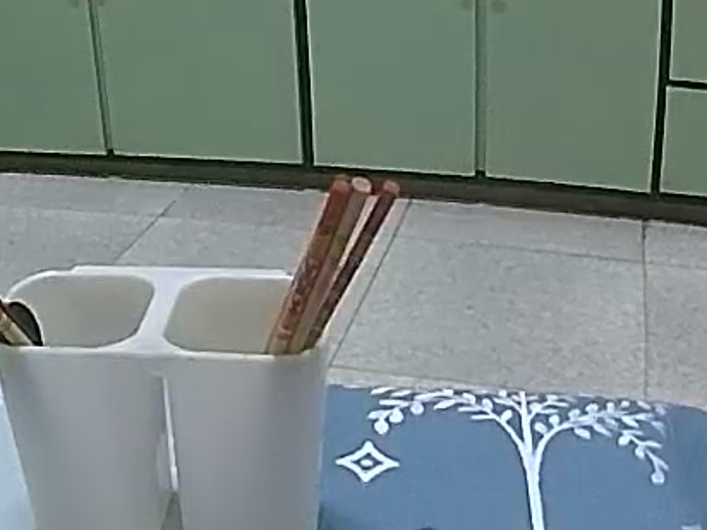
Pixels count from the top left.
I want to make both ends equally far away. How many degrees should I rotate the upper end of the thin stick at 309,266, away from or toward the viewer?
Turn it away from the viewer by 46°
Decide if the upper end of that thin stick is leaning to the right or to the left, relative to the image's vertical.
To the right
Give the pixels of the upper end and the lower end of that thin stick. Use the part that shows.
346,177 and 271,355
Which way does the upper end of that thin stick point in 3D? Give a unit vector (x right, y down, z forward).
(0.31, -0.64, -0.70)
